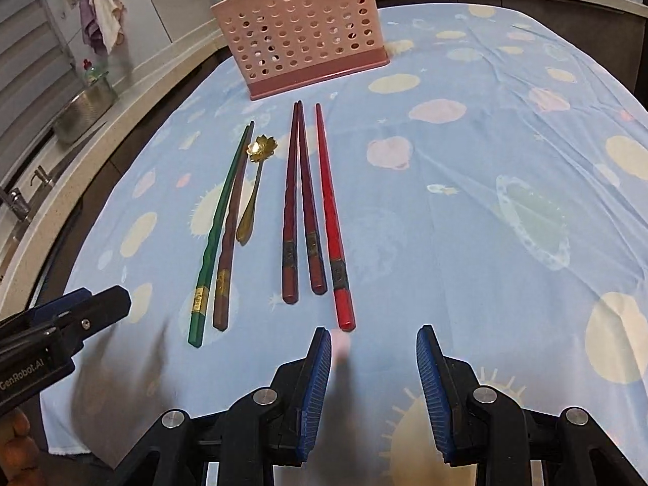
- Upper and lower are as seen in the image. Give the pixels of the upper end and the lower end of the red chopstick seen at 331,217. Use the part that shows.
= 317,104 and 348,331
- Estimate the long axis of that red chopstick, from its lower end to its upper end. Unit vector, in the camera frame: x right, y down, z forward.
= x=-0.09, y=-0.76, z=0.65
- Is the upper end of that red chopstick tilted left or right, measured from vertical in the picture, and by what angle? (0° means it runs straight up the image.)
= 8° left
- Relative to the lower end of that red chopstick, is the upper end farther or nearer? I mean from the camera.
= farther
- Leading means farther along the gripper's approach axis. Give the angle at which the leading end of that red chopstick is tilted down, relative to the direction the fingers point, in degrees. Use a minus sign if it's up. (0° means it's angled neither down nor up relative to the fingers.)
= -39
